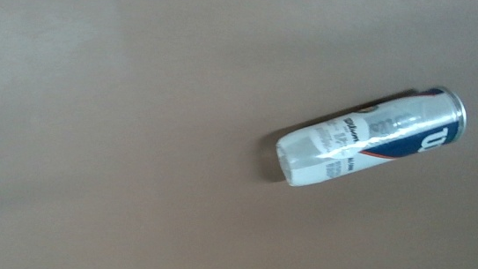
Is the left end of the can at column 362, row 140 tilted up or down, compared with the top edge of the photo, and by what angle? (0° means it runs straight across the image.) 17° down
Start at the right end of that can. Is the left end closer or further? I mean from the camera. closer
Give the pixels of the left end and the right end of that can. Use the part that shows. column 280, row 165 and column 464, row 108
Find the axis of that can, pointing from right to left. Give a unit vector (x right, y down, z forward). [-0.95, 0.30, -0.08]
